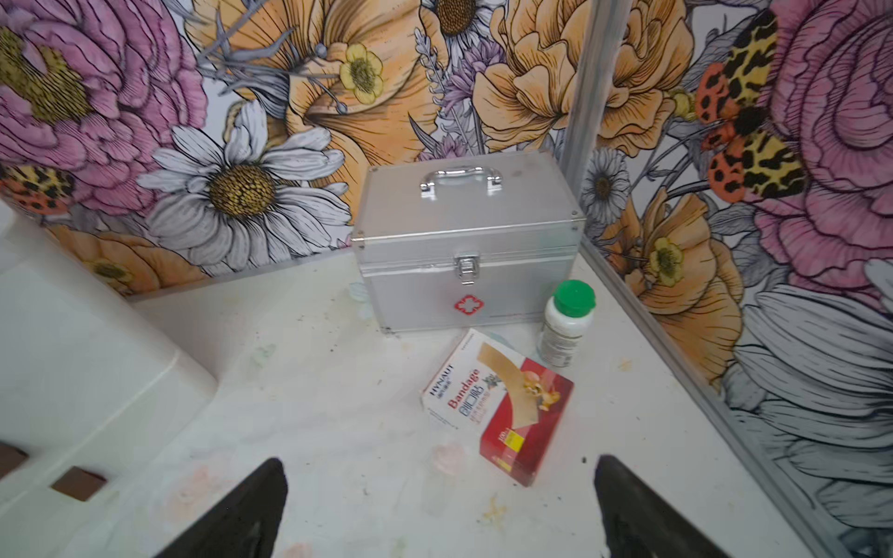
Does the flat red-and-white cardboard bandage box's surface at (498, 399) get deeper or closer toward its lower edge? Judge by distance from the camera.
Closer.
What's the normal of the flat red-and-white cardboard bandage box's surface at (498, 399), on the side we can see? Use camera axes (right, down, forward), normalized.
x=-0.03, y=-0.70, z=-0.72
